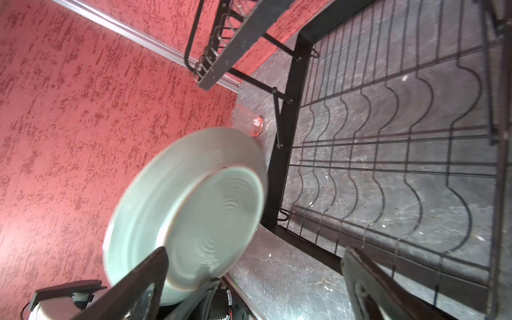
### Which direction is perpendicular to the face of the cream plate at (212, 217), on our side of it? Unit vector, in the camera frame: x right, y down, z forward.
[0.72, 0.34, -0.60]

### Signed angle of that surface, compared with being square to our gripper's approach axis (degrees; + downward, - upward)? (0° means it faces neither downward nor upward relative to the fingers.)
1

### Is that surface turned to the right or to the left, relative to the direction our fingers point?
right

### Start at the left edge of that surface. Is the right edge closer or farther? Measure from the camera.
farther

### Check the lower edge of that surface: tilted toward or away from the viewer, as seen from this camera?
away

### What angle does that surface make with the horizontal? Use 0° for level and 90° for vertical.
70 degrees

